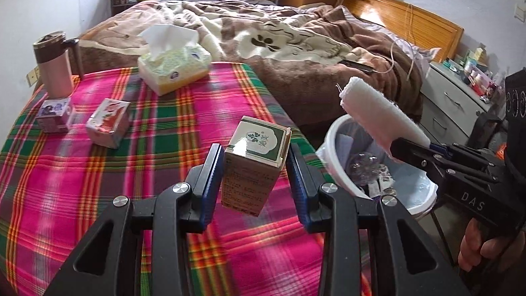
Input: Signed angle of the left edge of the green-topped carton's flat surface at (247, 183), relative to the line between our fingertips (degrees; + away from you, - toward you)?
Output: 17
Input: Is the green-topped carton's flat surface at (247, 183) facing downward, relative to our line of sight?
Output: yes
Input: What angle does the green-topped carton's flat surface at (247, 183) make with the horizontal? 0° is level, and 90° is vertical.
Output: 87°
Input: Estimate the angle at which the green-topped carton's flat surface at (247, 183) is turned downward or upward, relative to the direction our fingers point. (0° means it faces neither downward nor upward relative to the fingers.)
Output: down by 18°
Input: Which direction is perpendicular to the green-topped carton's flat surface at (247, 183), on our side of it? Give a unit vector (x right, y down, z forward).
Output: (-0.26, 0.70, -0.66)
